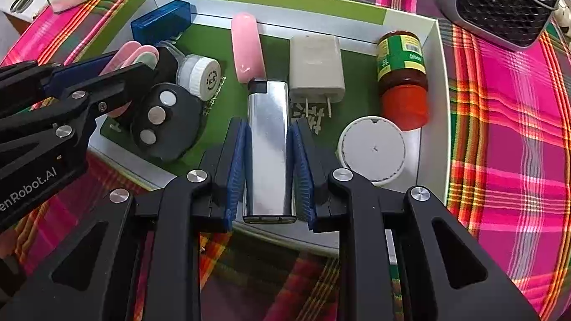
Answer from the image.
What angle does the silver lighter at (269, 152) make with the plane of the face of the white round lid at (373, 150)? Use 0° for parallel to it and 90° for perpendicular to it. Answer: 3 degrees
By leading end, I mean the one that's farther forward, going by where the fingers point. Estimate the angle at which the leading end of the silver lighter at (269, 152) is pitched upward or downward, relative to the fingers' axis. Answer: up by 41 degrees
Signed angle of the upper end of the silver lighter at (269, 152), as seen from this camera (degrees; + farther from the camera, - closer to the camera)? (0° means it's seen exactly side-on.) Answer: 15
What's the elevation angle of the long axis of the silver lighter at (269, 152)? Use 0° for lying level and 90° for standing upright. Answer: 4 degrees
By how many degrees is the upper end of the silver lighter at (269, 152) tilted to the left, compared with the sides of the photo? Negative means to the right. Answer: 0
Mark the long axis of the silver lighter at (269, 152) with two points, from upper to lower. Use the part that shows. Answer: (269, 79) and (268, 224)
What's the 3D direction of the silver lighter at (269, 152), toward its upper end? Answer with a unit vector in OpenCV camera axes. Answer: [-0.02, -0.98, 0.21]
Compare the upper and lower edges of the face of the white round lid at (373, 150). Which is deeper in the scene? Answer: upper
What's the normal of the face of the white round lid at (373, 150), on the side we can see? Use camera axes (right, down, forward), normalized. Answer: [-0.05, -0.27, -0.96]
